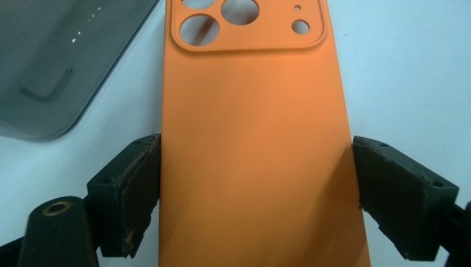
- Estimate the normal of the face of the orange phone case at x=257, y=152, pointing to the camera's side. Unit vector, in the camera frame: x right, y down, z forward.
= (0.02, -0.22, -0.97)
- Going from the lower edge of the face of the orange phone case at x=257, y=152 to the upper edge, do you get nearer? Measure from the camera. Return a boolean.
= False
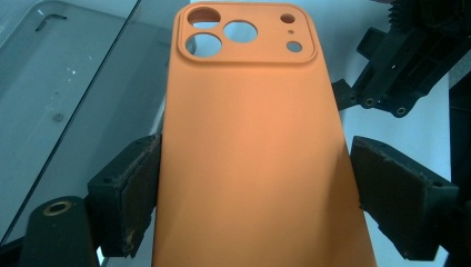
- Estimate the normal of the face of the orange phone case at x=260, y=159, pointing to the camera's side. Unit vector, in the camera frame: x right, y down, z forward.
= (0.07, -0.35, -0.93)
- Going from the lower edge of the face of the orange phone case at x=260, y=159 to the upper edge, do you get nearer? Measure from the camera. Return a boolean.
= False
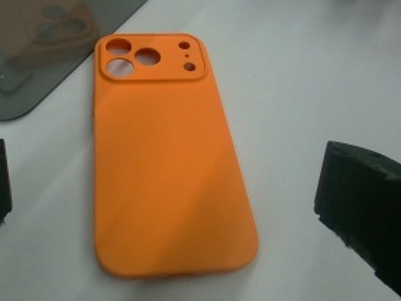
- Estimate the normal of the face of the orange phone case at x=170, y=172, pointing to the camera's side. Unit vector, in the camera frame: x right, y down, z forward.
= (0.23, -0.48, -0.85)
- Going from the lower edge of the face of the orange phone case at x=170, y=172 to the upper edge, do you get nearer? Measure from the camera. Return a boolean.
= False
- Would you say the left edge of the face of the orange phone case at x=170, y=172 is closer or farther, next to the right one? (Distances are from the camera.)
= Closer
